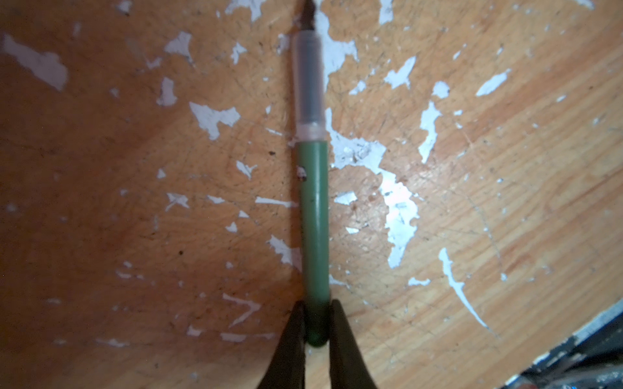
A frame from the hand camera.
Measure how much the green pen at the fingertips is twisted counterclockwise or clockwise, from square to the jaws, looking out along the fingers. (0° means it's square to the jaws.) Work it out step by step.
Ends: upper 305,0; lower 319,346
Axis, lower to upper (right, down, forward): x=-0.04, y=-0.99, z=-0.15
Fingers: x=0.01, y=-0.48, z=0.88
Result: CCW by 2 deg.

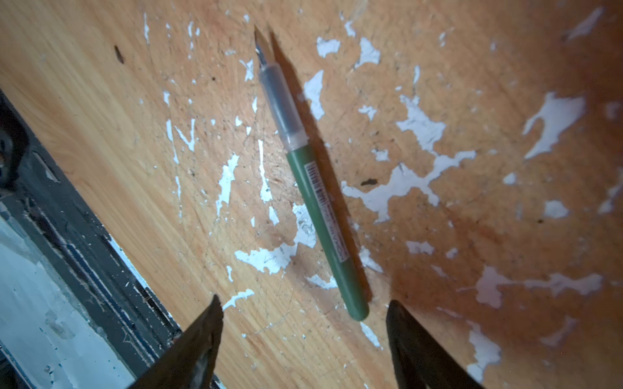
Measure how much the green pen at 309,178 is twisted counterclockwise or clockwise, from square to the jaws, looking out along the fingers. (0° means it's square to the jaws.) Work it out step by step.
Ends: upper 254,30; lower 361,320
Axis, lower to upper (right, down, forward): x=-0.36, y=-0.92, z=-0.16
Fingers: x=-0.04, y=-0.47, z=0.88
Result: CCW by 23 deg.

